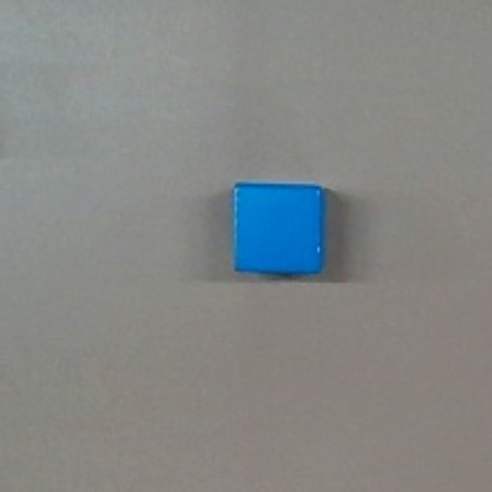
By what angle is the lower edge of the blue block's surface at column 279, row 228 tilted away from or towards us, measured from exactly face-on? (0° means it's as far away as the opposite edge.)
away from us by 2 degrees

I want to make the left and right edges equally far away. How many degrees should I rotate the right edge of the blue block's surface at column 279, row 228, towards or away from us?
turn it away from us by 7 degrees

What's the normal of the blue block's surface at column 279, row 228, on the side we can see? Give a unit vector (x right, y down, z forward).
[-0.15, 0.06, -0.99]

